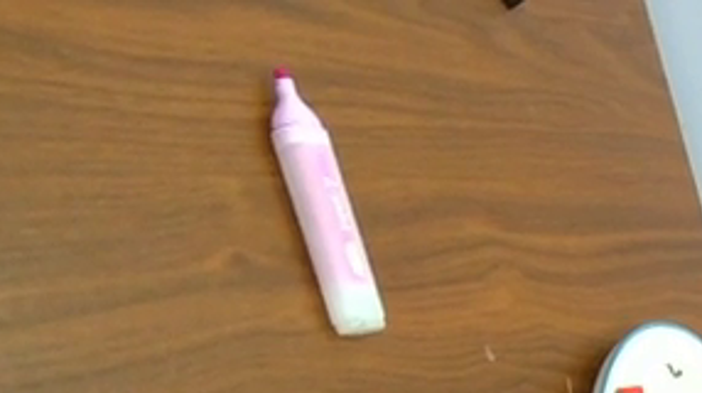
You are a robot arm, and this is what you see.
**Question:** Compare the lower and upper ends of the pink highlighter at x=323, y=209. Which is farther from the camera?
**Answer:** upper

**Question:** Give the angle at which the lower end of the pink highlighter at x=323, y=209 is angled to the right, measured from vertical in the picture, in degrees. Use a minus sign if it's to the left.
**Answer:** 18

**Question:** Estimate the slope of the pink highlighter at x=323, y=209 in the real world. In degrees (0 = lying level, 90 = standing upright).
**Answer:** 0 deg

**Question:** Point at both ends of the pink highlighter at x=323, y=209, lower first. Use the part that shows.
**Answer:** x=363, y=334 and x=278, y=70

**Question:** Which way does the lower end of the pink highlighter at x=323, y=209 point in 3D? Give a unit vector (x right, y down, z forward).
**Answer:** (0.25, 0.92, -0.29)

